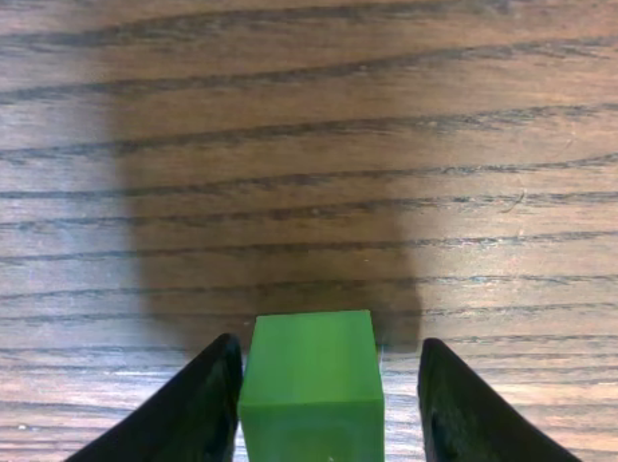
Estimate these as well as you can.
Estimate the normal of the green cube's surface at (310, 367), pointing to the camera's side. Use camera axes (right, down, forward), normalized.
x=-0.05, y=-0.86, z=-0.50
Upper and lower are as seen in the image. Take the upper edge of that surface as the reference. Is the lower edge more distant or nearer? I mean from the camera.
nearer
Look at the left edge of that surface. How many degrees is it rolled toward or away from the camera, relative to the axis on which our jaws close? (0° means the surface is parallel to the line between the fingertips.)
away by 3°
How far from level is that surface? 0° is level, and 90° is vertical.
83°
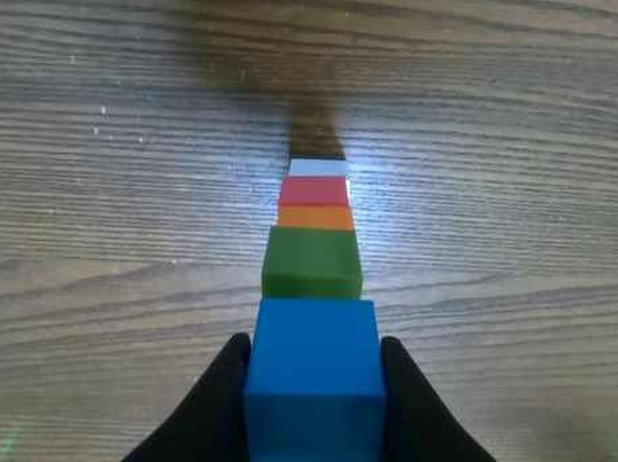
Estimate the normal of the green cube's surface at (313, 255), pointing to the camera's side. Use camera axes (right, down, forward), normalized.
x=0.06, y=-0.82, z=-0.57
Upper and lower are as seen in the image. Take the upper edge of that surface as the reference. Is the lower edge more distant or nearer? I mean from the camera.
nearer
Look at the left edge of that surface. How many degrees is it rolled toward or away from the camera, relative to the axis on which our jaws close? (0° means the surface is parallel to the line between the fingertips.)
toward by 3°
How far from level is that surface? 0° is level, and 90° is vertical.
82°
